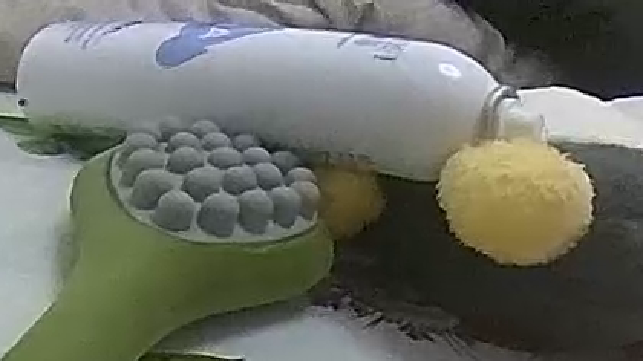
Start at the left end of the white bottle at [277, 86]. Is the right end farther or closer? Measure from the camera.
Closer.
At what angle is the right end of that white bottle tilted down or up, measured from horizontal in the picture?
Down by 7 degrees.
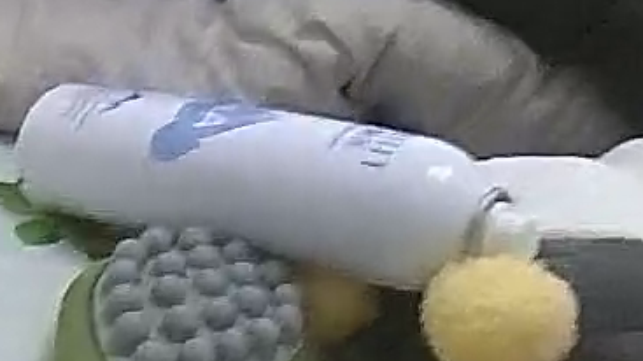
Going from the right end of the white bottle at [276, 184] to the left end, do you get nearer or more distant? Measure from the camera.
More distant.
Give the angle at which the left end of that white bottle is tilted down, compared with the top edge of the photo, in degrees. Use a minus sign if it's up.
-12
